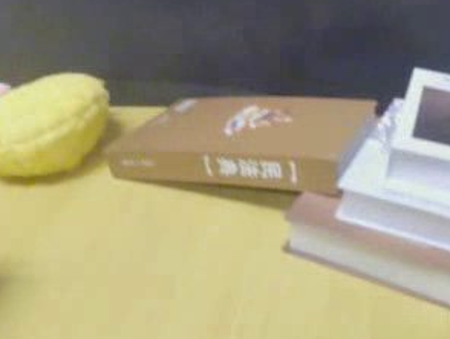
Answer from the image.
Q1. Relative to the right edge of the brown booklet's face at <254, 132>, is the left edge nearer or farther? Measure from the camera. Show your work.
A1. Normal (right, down, forward): (-0.18, -0.87, -0.46)
Result: Farther

